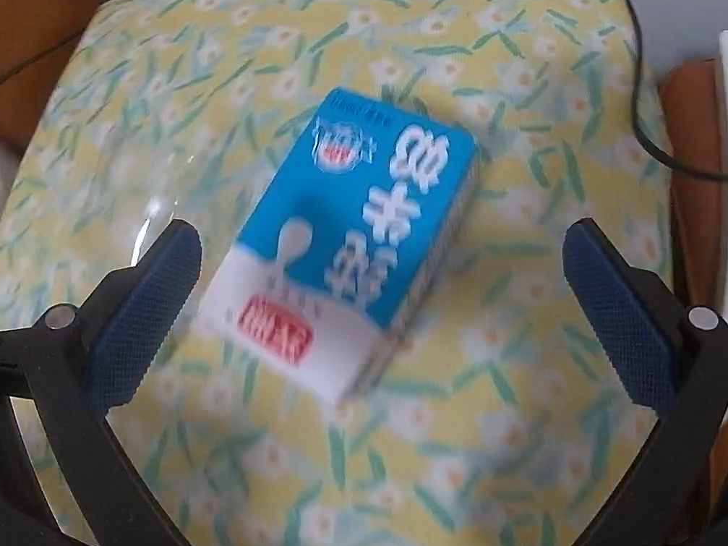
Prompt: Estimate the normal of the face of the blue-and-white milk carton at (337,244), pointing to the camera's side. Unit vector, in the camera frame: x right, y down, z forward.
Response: (-0.21, -0.17, -0.96)

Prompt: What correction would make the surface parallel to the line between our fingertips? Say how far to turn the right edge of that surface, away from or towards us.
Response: Turn it 10 degrees away from us.

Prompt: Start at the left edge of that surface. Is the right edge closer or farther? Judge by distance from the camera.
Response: Closer.

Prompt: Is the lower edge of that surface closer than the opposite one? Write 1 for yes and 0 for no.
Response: 1

